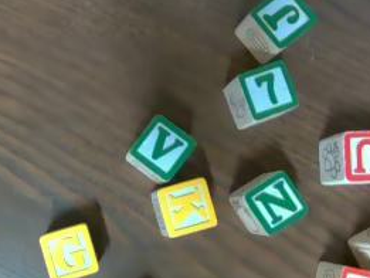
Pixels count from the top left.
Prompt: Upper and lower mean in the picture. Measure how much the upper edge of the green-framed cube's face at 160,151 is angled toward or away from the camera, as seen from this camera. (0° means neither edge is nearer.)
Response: 8 deg away from the camera.

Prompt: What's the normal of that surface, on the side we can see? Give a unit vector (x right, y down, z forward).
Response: (0.20, -0.16, -0.97)

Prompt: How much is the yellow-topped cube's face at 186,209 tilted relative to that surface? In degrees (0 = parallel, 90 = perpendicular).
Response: 1 deg.

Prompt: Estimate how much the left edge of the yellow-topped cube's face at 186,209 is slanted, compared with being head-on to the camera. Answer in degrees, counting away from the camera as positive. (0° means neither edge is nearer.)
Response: -12

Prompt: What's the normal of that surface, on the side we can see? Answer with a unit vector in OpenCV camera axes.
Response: (0.20, -0.13, -0.97)

